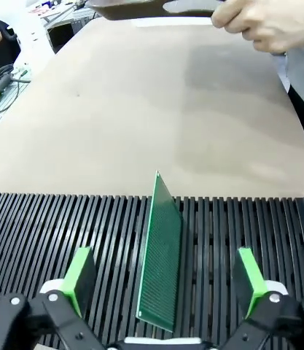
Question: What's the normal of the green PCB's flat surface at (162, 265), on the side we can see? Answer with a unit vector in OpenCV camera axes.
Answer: x=0.93, y=-0.13, z=-0.34

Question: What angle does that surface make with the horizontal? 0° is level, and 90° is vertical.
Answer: 78°

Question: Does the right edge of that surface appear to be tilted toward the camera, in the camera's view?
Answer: no

